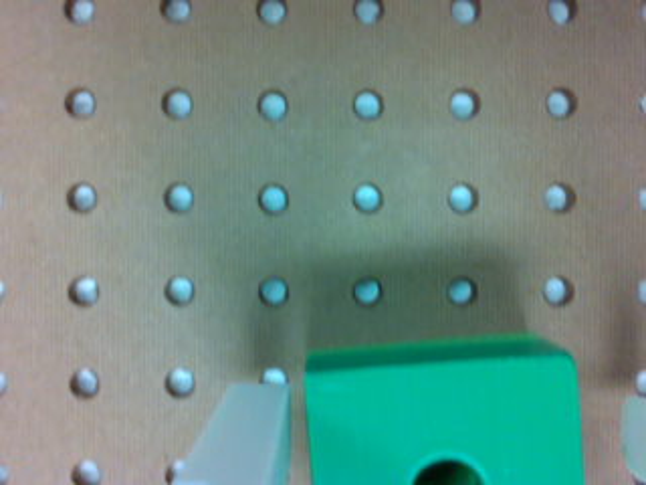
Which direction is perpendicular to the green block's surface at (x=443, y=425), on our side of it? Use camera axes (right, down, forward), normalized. (0.00, 0.01, -1.00)
